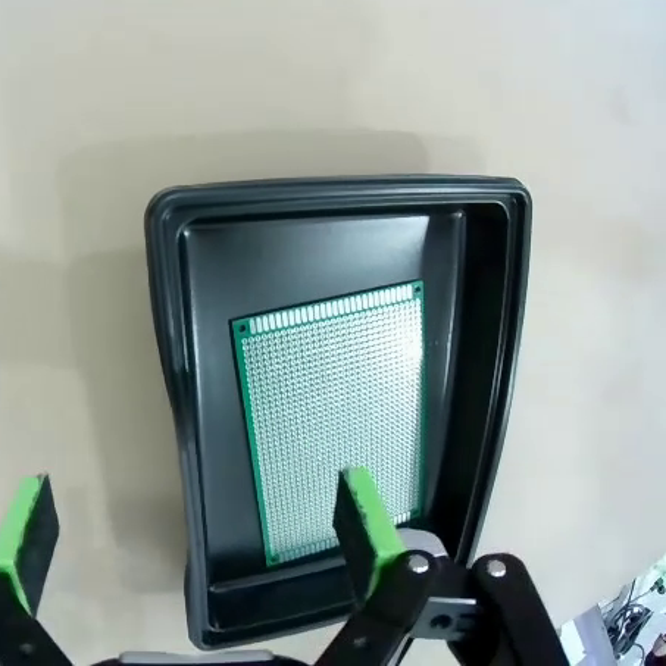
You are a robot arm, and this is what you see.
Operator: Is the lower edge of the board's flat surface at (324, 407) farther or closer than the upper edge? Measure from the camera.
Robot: Farther
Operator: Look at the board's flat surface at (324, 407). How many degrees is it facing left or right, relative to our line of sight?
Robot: Right by 25°
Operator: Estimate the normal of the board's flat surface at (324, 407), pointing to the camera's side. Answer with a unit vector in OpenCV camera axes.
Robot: [0.41, 0.29, -0.86]
